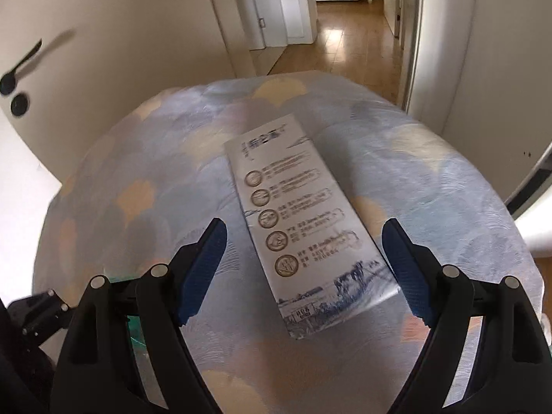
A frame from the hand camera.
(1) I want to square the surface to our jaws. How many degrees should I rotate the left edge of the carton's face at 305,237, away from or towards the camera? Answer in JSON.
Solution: {"turn": "towards", "degrees": 9}
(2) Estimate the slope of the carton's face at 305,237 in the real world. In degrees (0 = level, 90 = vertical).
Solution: 1°
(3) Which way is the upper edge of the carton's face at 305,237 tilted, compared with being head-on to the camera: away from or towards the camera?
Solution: away
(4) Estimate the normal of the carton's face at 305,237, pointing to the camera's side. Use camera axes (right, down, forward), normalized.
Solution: [-0.26, -0.42, -0.87]
